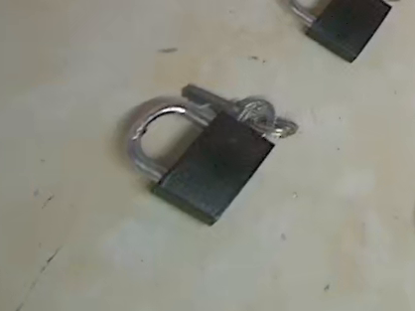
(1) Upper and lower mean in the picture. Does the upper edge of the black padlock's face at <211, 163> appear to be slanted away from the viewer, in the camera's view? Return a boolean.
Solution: true
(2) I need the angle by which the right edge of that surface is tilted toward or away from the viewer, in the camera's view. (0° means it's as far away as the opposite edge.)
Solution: away by 14°
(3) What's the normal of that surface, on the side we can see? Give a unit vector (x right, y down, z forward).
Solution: x=0.23, y=-0.25, z=-0.94
